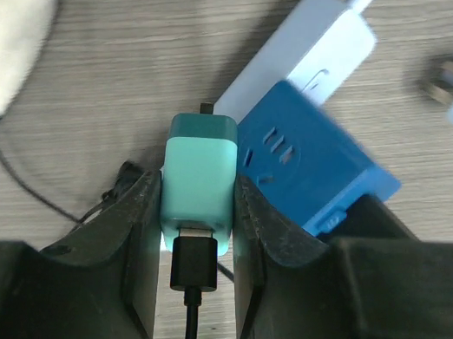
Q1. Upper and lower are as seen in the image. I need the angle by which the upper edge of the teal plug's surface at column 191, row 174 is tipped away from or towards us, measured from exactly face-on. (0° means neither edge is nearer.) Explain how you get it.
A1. Normal (right, down, forward): [0.03, -0.37, -0.93]
Result: Away by 21 degrees.

